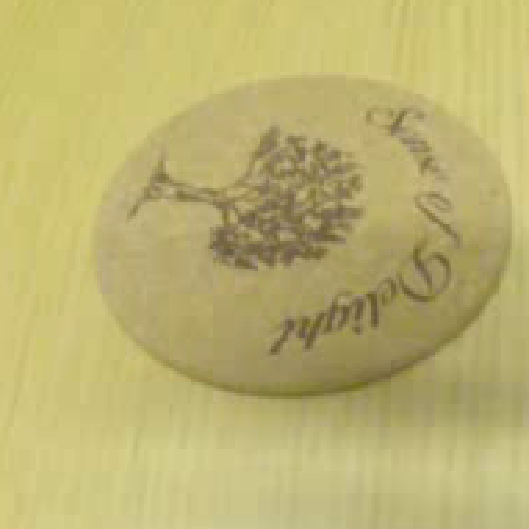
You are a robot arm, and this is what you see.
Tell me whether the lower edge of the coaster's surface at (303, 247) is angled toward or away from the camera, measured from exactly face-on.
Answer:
toward
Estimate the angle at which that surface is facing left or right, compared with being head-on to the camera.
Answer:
left by 5°
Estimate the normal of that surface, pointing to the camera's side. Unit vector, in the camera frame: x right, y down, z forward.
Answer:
[-0.12, -0.51, -0.85]
